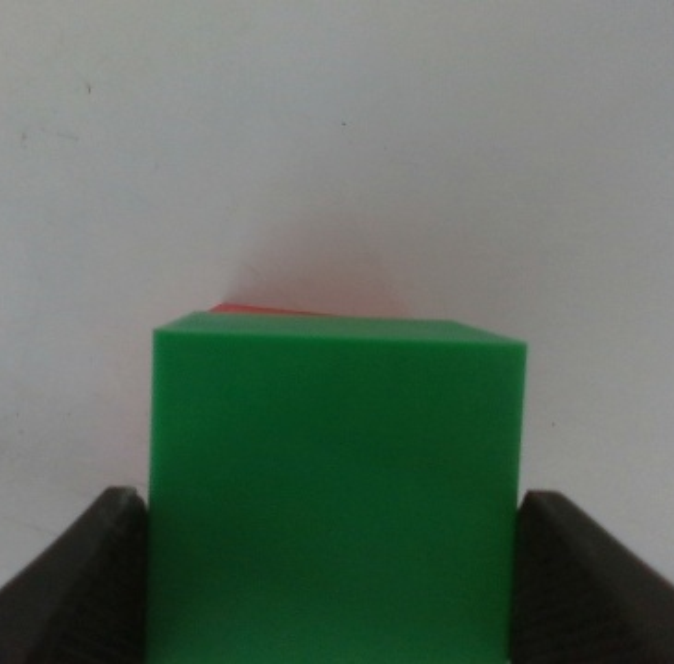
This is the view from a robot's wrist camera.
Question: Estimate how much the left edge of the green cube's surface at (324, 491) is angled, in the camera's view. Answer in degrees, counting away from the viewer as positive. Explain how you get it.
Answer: Normal (right, down, forward): (0.09, 0.03, -1.00)
Result: -4

